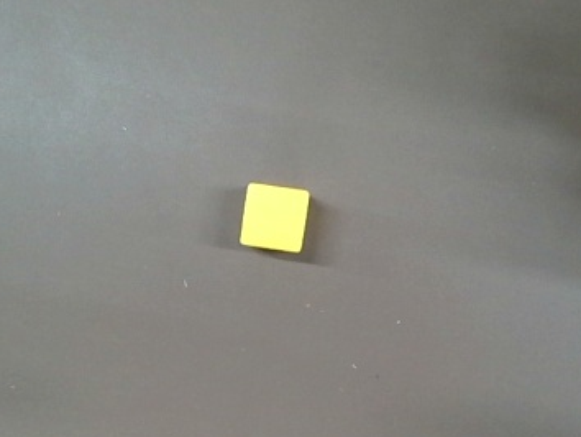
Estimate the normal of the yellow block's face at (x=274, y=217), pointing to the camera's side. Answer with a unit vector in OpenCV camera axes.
[-0.04, 0.01, -1.00]
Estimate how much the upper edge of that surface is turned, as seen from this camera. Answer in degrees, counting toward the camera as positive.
1
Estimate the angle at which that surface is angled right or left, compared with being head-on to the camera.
left by 4 degrees
